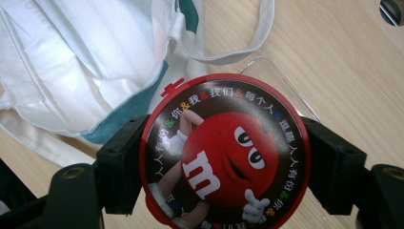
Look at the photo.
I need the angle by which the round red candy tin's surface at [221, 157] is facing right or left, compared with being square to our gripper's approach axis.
1° left
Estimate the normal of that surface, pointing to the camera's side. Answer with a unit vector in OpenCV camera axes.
x=0.00, y=0.01, z=-1.00
